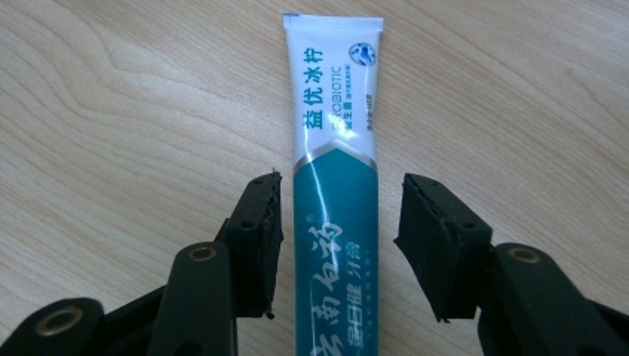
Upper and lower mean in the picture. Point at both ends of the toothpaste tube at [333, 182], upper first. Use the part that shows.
[325, 12] and [341, 355]
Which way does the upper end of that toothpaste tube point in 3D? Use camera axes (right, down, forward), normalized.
(-0.03, -0.97, 0.24)
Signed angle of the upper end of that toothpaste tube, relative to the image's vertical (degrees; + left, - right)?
3
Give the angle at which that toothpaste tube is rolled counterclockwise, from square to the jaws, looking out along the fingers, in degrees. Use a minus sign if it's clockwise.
2
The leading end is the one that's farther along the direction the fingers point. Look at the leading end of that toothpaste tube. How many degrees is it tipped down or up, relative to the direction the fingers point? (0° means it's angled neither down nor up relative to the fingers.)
58° up
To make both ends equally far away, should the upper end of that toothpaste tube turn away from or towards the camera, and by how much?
turn it 16° towards the camera
